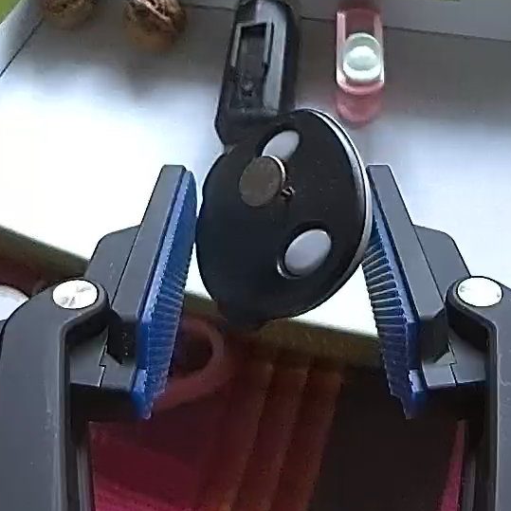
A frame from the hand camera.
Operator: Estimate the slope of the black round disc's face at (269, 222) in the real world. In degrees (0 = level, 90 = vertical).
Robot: 28 deg
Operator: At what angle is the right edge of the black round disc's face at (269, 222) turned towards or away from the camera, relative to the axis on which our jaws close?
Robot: Towards the camera by 31 deg
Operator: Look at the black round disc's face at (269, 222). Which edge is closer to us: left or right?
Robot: The right edge
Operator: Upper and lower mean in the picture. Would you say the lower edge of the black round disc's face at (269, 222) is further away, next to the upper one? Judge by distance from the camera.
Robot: No
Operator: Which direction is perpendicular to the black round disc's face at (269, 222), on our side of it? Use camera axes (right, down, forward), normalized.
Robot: x=-0.53, y=-0.16, z=-0.83
